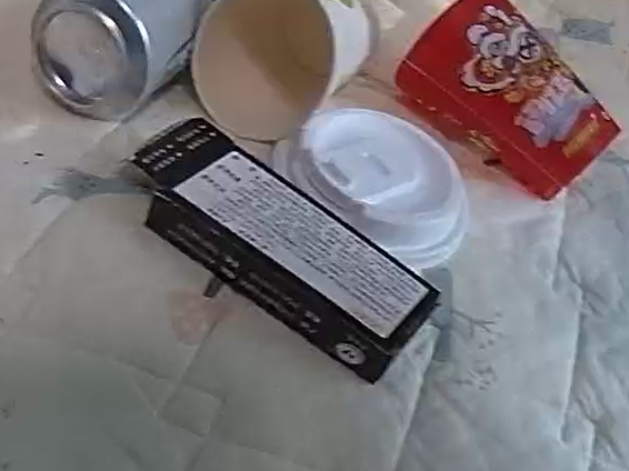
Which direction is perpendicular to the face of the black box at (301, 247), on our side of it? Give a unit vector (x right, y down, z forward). (0.30, -0.69, -0.66)
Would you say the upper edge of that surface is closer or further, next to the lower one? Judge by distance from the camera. Further
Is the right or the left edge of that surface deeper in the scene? Right
